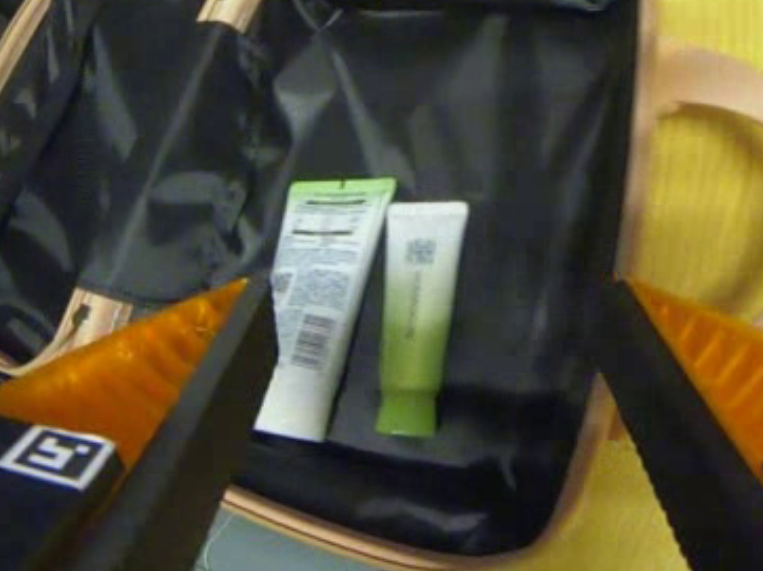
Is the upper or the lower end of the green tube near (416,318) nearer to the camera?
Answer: the lower end
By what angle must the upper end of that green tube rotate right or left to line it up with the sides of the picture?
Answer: turn it left by 5°
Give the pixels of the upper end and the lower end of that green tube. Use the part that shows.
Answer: (426,199) and (406,437)
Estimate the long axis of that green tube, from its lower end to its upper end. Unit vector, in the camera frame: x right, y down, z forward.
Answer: [0.10, -0.96, 0.26]
